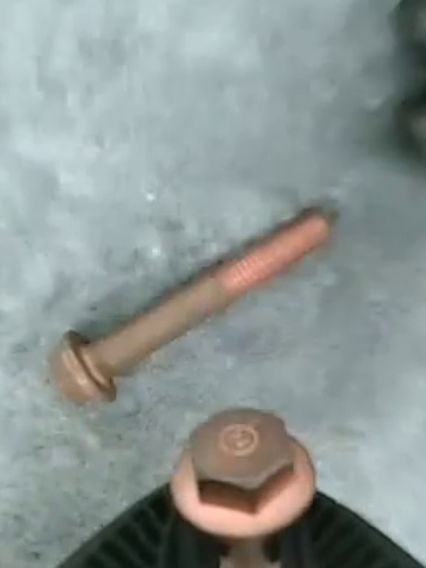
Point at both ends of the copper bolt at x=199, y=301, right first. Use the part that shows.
x=335, y=215 and x=59, y=389
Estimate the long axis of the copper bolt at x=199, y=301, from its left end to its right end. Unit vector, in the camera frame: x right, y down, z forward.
[0.84, -0.53, -0.06]
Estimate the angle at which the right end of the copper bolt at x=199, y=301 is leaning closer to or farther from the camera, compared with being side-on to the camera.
Closer to the camera by 5°.
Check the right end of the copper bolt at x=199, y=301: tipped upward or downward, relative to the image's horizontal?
Upward.
